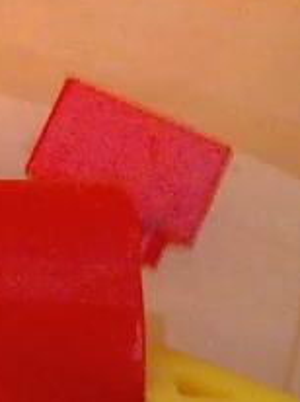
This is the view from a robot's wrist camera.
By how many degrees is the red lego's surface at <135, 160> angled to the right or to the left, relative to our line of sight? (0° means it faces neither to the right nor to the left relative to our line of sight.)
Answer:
6° right.
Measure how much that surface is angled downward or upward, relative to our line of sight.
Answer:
8° up.
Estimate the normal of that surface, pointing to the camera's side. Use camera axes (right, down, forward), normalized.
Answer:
x=0.12, y=-0.09, z=-0.99
